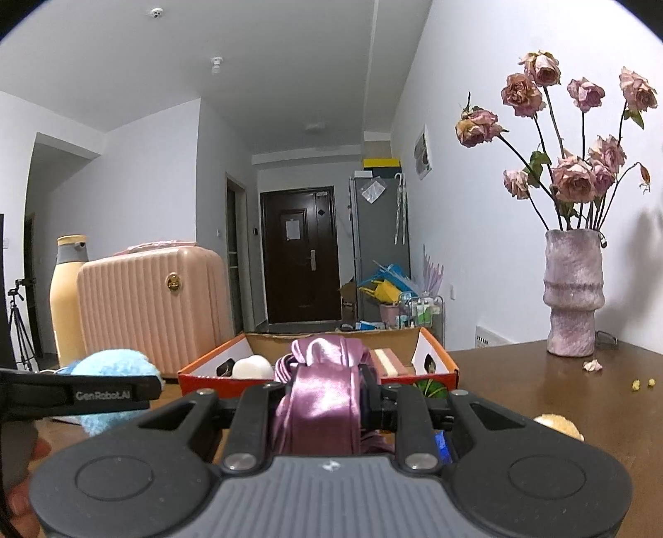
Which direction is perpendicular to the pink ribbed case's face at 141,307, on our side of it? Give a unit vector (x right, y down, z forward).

x=0.01, y=0.02, z=-1.00

